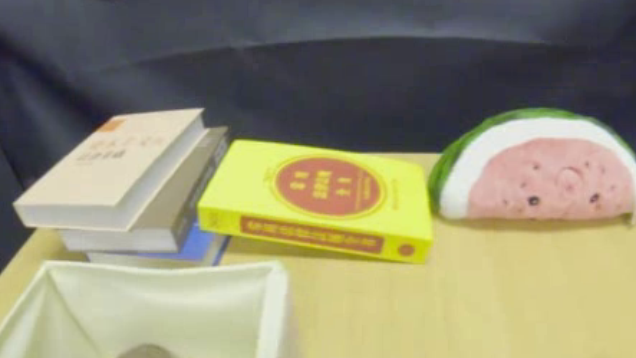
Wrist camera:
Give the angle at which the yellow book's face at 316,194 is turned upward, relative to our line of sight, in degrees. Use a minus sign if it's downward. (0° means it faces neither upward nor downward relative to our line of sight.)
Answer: 53
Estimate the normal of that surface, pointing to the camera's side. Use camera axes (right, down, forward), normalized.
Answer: [0.12, -0.81, -0.57]
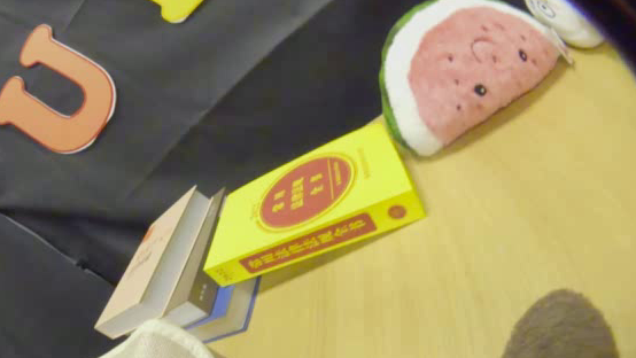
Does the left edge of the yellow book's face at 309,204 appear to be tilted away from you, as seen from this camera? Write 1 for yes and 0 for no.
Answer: 1
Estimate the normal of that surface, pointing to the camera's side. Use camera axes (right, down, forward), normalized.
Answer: [-0.48, -0.73, -0.49]
